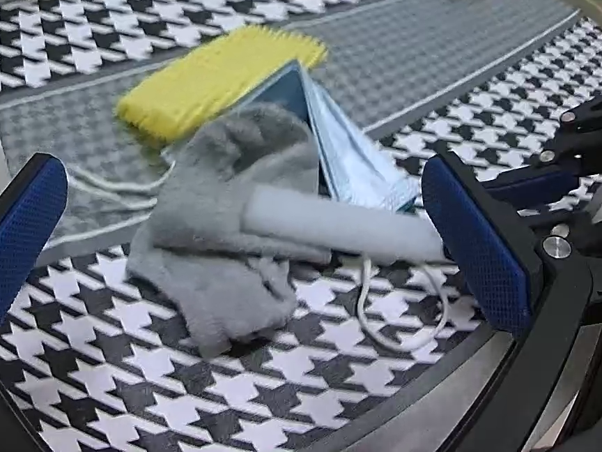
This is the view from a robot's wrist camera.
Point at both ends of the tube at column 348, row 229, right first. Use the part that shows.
column 451, row 247 and column 246, row 203
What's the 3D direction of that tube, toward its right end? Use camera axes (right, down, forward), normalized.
x=0.95, y=0.25, z=0.18
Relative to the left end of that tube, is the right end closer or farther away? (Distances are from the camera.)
farther away
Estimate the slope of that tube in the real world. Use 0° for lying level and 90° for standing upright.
8°
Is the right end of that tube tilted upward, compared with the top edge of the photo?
no
